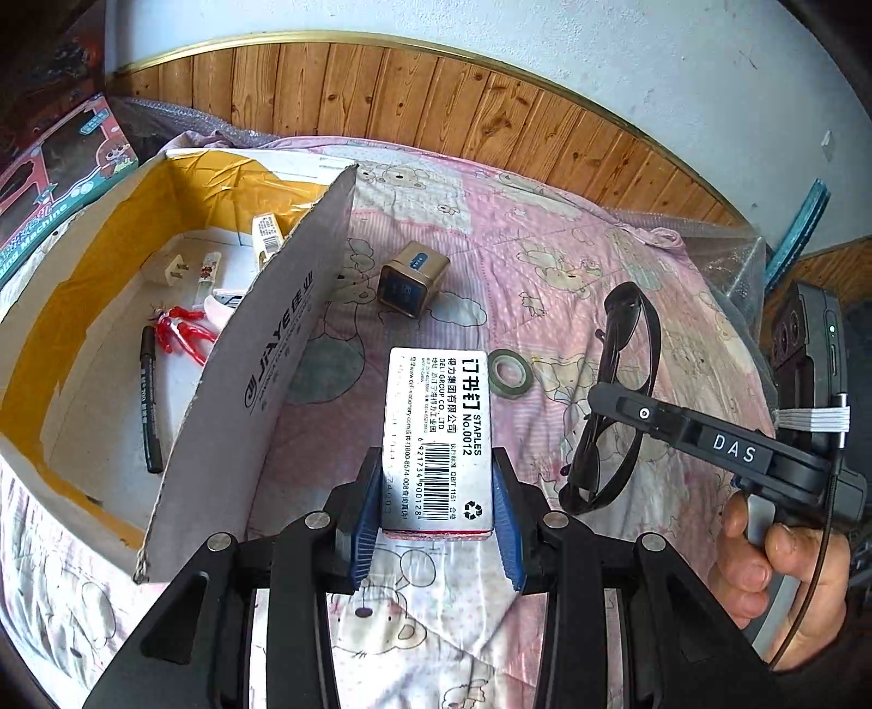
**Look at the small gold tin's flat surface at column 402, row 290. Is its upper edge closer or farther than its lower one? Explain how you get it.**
Normal (right, down, forward): [-0.41, 0.63, -0.66]
Result: Closer

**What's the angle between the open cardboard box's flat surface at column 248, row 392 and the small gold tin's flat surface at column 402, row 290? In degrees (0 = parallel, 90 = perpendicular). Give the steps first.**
Normal (right, down, forward): [0.96, 0.25, 0.14]
Other normal: [-0.41, 0.63, -0.66]
Result: 71°

